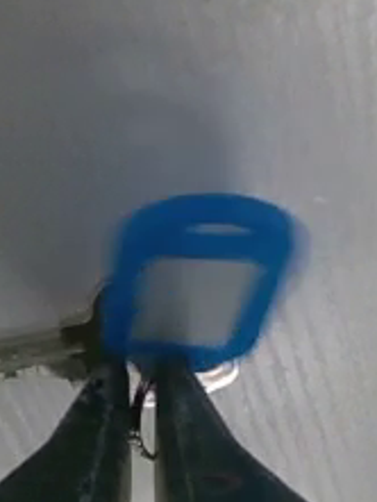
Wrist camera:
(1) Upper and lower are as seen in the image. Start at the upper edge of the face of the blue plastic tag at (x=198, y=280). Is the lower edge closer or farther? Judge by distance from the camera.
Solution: farther
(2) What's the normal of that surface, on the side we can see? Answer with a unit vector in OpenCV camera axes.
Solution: (0.08, 0.56, -0.83)
